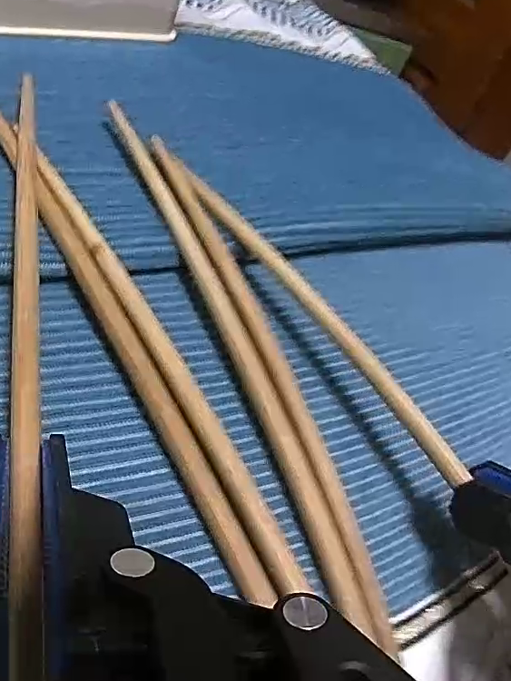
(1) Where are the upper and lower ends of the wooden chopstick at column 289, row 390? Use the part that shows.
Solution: column 151, row 138 and column 391, row 654
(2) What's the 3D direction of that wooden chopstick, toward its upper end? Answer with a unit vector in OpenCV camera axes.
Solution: x=-0.44, y=-0.84, z=0.31
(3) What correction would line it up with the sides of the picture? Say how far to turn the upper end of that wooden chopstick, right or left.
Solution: turn it right by 25 degrees
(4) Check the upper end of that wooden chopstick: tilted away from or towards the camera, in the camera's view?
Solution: away
